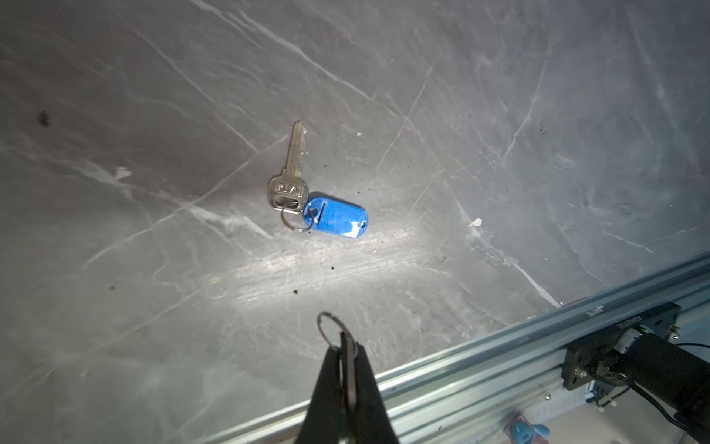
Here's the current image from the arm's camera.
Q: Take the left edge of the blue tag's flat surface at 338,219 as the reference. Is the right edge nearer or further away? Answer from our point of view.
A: further away
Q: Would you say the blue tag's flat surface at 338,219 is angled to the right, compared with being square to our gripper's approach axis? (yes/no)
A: yes
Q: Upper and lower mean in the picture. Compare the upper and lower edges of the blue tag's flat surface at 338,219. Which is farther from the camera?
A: lower
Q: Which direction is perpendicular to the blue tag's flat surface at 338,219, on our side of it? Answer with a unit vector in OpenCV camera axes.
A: [0.35, 0.30, -0.89]
